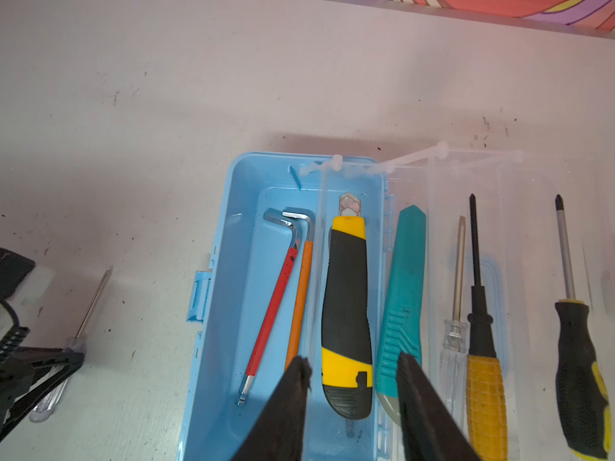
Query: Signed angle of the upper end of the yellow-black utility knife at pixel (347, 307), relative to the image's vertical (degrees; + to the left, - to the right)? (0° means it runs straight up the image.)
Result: -1
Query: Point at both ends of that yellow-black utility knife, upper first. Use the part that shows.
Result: (348, 215) and (346, 420)
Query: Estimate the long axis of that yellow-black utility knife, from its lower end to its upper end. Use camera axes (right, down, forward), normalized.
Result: (0.05, -0.97, 0.25)
